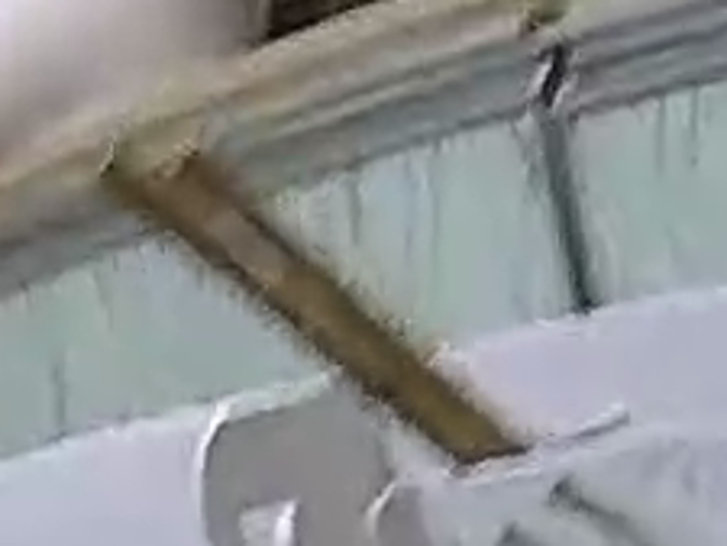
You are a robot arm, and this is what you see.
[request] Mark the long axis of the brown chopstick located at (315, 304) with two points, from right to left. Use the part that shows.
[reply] (508, 467) and (124, 143)
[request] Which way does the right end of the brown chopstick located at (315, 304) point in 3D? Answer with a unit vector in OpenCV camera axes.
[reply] [0.75, 0.65, 0.09]
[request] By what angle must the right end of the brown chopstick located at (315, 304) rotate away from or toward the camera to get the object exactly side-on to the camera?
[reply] Turn it 5° toward the camera
